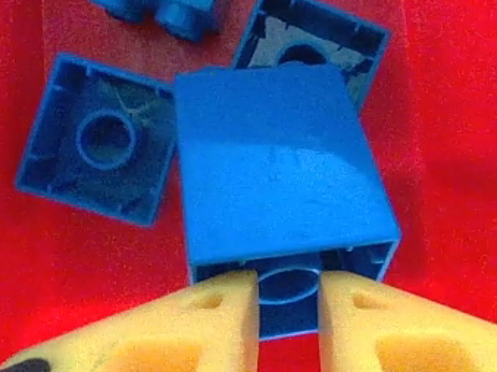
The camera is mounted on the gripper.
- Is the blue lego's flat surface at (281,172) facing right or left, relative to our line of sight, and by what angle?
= 0 deg
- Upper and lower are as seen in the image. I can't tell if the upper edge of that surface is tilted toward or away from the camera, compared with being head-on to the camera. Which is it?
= Away
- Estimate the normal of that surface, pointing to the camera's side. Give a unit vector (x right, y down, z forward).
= [-0.04, -0.62, -0.79]
